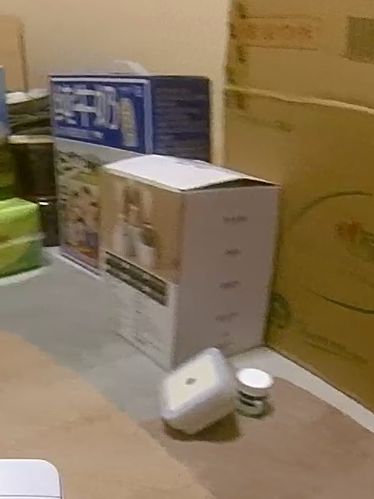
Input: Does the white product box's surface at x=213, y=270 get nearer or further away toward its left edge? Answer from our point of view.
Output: Nearer.
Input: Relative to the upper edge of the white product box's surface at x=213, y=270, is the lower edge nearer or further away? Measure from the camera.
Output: Further away.
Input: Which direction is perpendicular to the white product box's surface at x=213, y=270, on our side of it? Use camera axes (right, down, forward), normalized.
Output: x=0.63, y=0.27, z=-0.72
